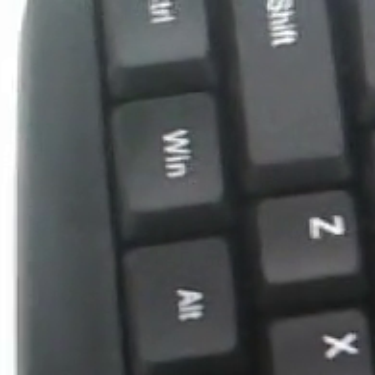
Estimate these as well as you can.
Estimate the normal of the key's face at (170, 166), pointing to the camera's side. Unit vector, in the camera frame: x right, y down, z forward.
(-0.39, -0.36, -0.85)
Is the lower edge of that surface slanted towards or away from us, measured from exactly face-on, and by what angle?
Towards by 24 deg
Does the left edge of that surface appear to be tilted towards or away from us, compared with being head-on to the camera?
Away
